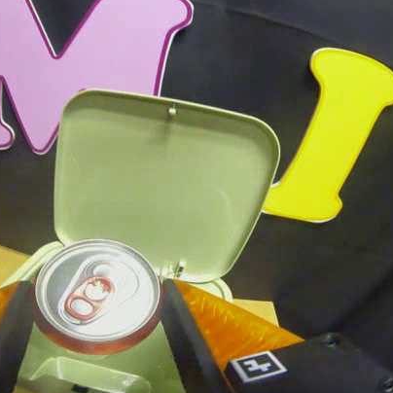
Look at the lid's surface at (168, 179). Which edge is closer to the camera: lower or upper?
The upper edge

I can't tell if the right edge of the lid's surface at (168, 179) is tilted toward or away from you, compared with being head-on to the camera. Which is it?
Toward me

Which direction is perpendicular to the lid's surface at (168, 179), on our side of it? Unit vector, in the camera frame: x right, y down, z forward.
[-0.08, 0.46, -0.88]

